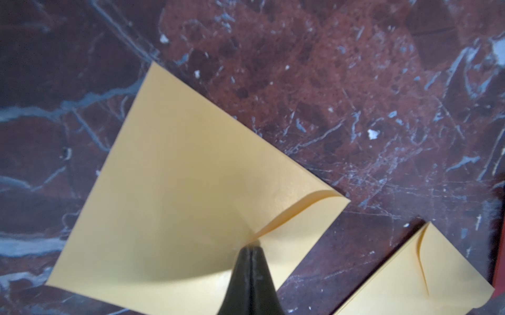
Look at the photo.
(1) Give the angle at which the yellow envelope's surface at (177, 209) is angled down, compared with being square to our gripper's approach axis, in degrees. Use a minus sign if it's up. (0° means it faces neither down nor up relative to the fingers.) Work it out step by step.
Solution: Normal (right, down, forward): (0.15, 0.29, -0.95)
Fingers: (-0.01, -0.46, 0.89)
Result: -10
